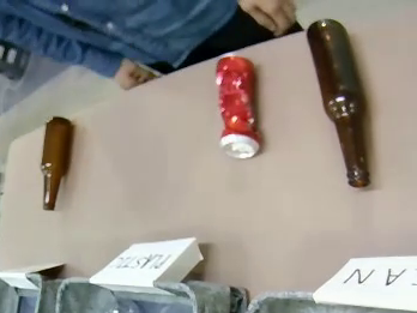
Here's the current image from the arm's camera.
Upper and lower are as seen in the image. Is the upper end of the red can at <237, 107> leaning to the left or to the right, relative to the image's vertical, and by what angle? 4° to the left
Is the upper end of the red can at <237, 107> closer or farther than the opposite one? farther
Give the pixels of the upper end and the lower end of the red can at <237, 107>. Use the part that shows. <233, 56> and <239, 157>
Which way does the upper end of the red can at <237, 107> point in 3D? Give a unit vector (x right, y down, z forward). (0.02, -0.94, 0.33)
